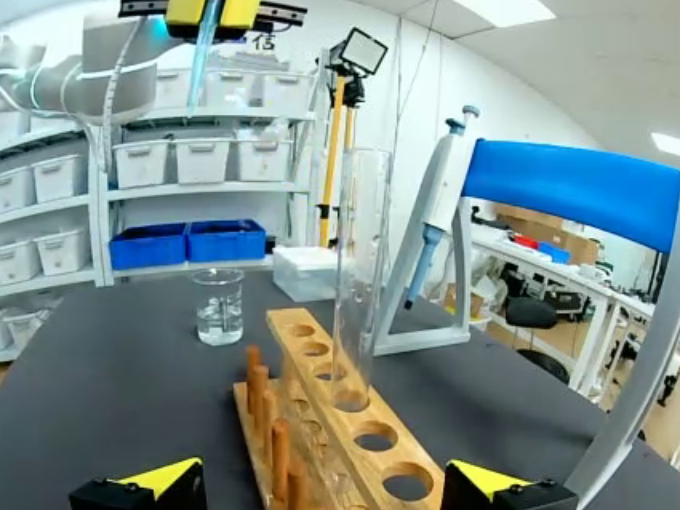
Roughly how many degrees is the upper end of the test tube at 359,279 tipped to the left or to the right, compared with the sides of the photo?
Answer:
Right by 4 degrees
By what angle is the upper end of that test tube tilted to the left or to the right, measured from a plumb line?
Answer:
Left by 2 degrees
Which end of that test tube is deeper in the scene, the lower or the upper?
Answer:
Lower
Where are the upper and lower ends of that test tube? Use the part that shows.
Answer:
367,148 and 347,411
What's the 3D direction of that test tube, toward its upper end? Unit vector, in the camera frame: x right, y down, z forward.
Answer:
[0.05, -0.98, -0.20]
